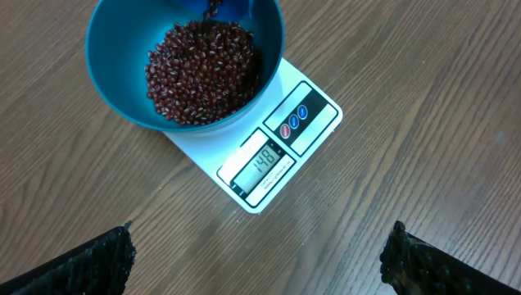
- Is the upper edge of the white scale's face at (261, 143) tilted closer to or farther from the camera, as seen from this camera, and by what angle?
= Farther by 9°
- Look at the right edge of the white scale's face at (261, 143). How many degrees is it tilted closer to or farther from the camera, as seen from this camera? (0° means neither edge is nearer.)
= Farther by 2°
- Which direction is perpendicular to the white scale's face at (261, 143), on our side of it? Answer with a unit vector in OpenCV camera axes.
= (0.03, -0.14, -0.99)
